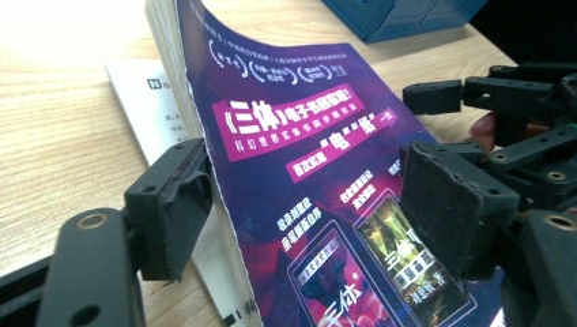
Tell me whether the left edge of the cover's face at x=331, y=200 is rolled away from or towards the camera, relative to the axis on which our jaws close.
Towards.
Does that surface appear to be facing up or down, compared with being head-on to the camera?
Up.
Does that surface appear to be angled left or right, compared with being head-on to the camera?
Right.
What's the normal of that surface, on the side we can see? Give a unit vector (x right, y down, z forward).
[0.39, -0.53, -0.75]
